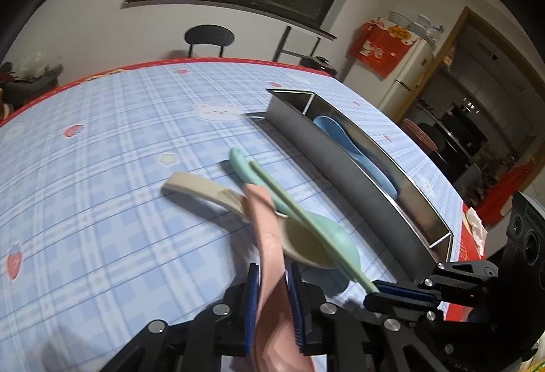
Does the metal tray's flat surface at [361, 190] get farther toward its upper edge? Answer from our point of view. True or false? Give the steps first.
Normal (right, down, forward): [-0.78, 0.38, -0.51]
Result: False.
